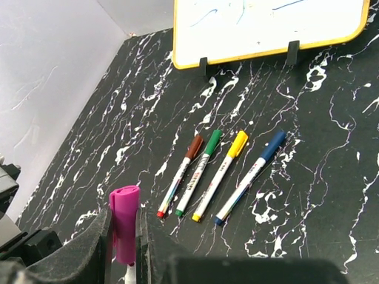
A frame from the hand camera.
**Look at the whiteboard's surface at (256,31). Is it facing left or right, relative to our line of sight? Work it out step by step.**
Normal (right, down, forward): x=-0.61, y=-0.04, z=-0.79
Result: Left

